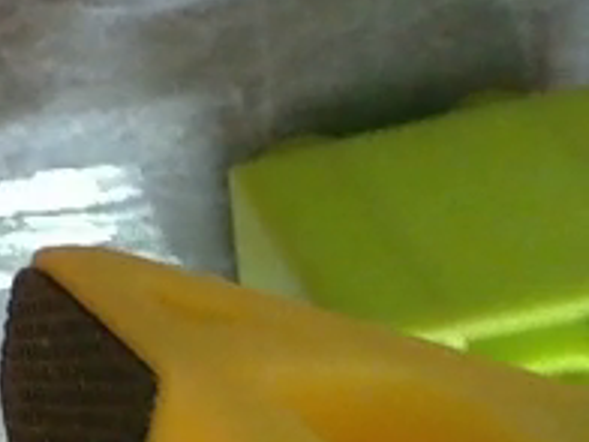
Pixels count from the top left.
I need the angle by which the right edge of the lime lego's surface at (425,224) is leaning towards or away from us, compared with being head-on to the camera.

Towards by 4 degrees.

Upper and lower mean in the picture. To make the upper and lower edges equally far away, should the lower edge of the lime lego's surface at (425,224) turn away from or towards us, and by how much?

Turn it away from us by 45 degrees.

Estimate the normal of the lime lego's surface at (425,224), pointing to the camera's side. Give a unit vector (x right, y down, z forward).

[-0.09, -0.71, -0.70]

